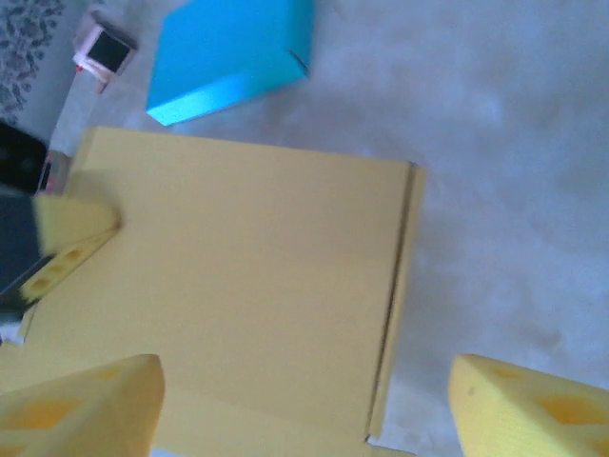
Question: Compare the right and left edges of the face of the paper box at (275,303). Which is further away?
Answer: Left

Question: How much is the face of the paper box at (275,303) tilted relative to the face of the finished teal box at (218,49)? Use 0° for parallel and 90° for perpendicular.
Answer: 17°

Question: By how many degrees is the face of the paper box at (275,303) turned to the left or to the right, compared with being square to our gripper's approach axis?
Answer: Left by 19°

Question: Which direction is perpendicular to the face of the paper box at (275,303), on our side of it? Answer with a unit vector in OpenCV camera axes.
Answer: [-0.27, -0.17, -0.95]

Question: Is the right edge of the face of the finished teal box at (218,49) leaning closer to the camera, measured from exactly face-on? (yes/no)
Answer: Yes

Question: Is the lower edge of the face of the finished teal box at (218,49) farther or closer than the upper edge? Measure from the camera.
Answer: Closer

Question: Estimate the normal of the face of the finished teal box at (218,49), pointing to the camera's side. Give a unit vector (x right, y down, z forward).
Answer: [-0.53, -0.25, -0.81]

